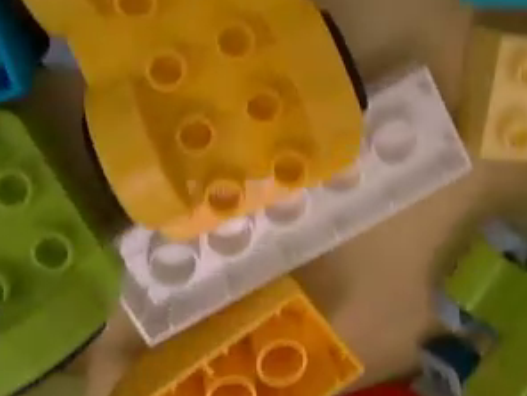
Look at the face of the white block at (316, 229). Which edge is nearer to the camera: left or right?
The left edge.
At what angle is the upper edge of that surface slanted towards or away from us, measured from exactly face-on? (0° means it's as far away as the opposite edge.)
Towards us by 29 degrees.
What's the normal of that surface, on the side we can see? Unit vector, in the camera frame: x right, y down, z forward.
x=0.08, y=0.44, z=-0.89
